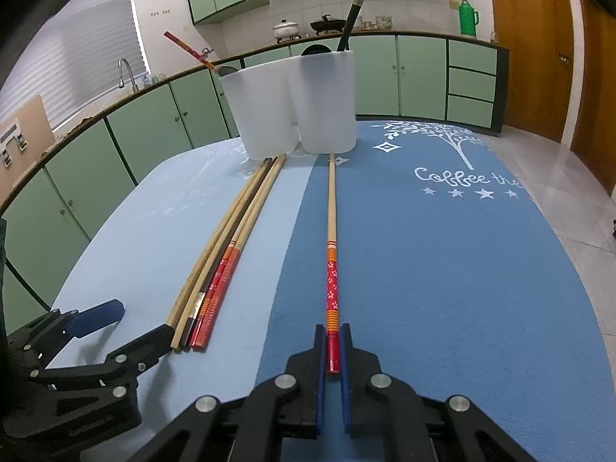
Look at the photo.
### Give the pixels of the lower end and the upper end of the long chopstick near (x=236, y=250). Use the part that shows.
(x=200, y=351) and (x=284, y=153)

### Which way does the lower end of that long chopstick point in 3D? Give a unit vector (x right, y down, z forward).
x=-0.15, y=0.68, z=-0.72

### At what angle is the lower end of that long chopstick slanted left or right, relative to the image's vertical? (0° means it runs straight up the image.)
Left by 23°

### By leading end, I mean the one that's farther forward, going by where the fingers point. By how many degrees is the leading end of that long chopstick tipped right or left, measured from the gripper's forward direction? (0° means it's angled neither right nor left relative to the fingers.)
Right by 6°

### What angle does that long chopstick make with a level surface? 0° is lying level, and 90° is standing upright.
1°

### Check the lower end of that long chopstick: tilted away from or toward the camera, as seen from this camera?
Toward the camera

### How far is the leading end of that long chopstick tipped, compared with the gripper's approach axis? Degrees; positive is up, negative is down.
37

